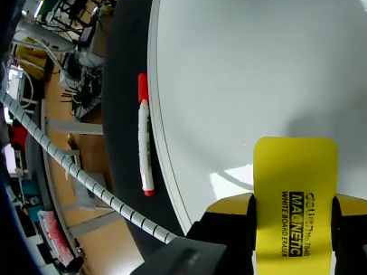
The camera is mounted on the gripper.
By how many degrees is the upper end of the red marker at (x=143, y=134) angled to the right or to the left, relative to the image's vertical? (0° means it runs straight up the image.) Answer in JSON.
{"direction": "left", "degrees": 2}
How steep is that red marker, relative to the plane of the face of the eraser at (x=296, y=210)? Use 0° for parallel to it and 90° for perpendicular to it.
7 degrees
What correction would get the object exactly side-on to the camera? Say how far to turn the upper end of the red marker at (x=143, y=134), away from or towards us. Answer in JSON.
{"turn": "towards", "degrees": 3}
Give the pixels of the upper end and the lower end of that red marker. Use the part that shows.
(x=146, y=72) and (x=150, y=196)
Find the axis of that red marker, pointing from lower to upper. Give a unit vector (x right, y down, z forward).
(-0.05, -1.00, 0.03)
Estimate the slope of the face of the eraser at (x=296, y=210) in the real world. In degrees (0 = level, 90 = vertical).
9 degrees
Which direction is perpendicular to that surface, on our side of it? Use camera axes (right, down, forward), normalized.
(-0.51, -0.13, -0.85)
